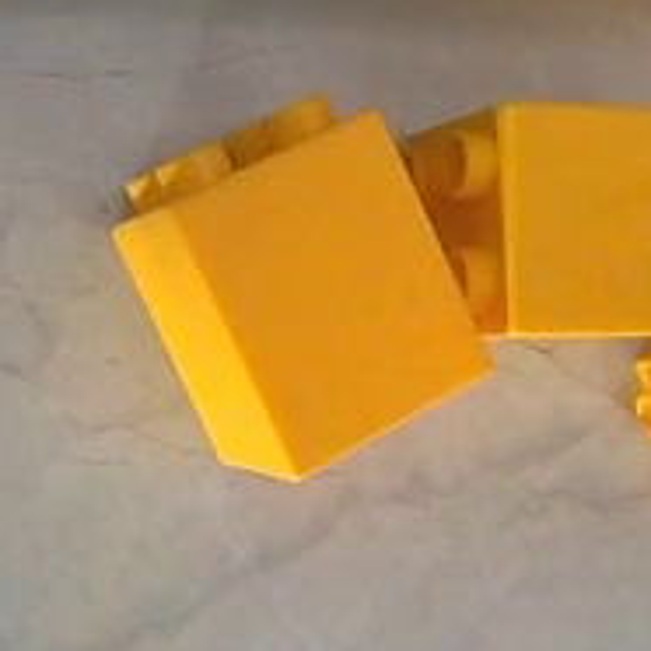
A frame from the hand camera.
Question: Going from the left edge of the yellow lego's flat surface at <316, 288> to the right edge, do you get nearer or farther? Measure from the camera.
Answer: Farther.

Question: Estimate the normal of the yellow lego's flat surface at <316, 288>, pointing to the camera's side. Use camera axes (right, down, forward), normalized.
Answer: (0.36, -0.02, -0.93)

